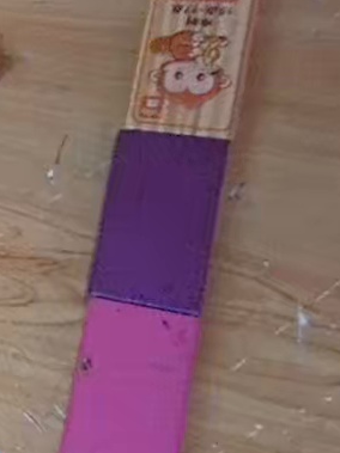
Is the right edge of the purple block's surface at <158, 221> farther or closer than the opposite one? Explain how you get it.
Normal (right, down, forward): x=0.16, y=-0.33, z=-0.93
Result: farther
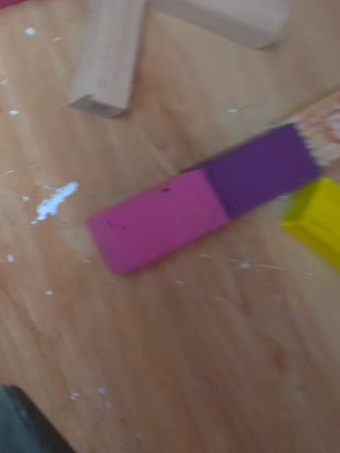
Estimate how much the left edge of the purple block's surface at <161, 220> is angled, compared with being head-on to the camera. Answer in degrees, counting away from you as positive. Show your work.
Normal (right, down, forward): x=0.61, y=-0.09, z=-0.79
Result: -37
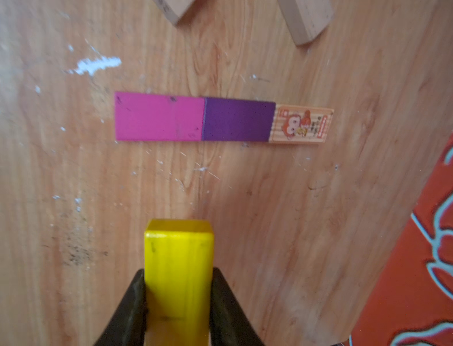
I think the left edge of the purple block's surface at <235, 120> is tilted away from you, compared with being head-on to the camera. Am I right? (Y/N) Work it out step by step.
Normal (right, down, forward): x=0.47, y=0.37, z=-0.80
Result: N
